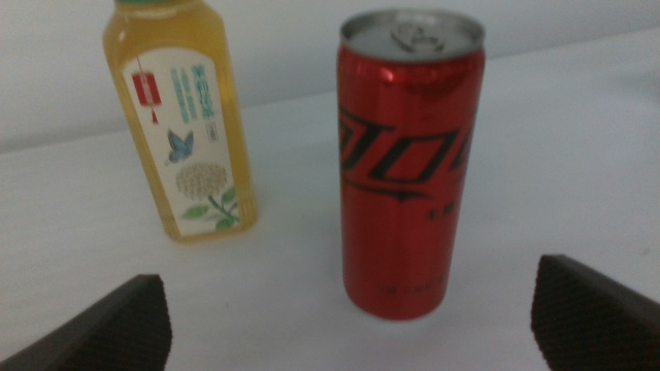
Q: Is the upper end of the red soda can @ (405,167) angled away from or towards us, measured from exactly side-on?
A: towards
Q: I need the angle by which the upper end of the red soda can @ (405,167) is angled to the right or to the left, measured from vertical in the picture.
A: 3° right
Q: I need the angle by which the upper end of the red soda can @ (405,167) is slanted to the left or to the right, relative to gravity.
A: 1° right
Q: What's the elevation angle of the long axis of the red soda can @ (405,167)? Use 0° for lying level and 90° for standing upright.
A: 85°
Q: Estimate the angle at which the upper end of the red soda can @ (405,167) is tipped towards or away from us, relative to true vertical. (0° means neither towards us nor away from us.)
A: 4° away
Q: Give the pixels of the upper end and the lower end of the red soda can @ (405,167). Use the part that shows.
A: (414,9) and (396,319)
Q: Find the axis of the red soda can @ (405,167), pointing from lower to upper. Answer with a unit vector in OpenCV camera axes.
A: x=-0.04, y=-0.84, z=-0.54
